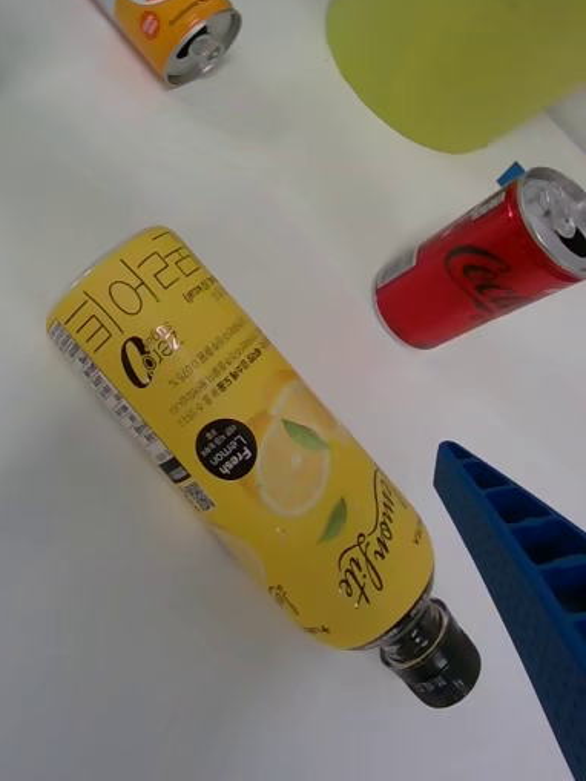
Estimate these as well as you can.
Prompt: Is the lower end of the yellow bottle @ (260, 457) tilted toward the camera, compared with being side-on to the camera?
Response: no

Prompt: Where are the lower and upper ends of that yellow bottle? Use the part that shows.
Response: (463, 696) and (96, 263)

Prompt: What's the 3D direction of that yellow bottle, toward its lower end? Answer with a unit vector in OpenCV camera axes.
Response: x=0.64, y=0.75, z=0.17

